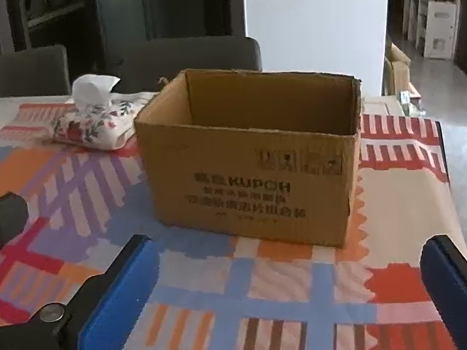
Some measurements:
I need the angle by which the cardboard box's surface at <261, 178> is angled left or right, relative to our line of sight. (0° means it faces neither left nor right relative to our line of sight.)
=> 18° left
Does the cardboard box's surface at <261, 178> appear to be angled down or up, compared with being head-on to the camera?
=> Down
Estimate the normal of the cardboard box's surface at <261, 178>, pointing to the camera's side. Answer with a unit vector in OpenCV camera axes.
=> [-0.30, 0.61, -0.73]
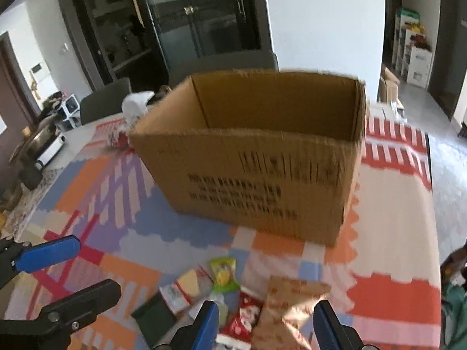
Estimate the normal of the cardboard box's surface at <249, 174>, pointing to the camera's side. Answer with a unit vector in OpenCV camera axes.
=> [-0.39, 0.70, -0.59]
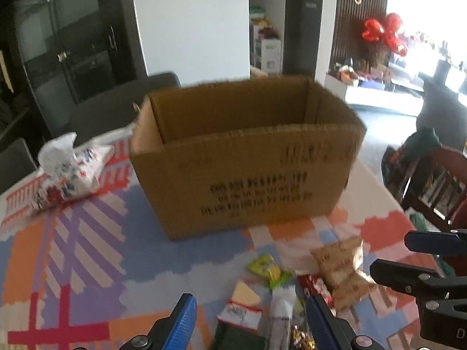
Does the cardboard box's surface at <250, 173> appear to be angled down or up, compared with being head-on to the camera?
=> Down
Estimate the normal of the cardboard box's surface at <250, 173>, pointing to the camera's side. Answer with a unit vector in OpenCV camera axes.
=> [0.15, 0.68, -0.72]
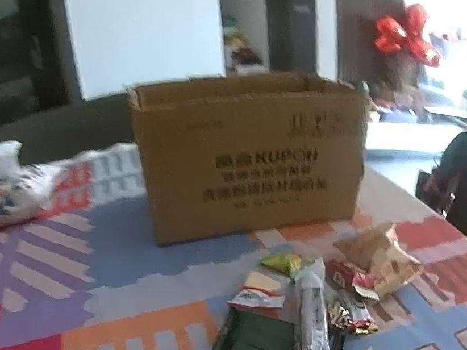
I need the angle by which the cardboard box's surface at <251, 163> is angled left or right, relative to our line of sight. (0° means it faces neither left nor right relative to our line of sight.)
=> 18° right
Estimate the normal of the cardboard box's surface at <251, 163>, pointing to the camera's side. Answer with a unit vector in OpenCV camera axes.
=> [0.24, 0.42, -0.88]
